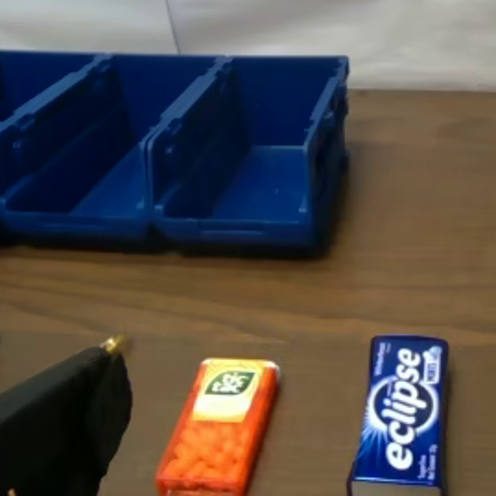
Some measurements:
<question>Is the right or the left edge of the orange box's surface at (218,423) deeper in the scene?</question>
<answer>the left edge</answer>
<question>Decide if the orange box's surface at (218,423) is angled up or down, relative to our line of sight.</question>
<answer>up</answer>
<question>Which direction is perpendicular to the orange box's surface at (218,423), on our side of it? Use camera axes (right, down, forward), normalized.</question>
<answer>[-0.13, -0.79, -0.59]</answer>
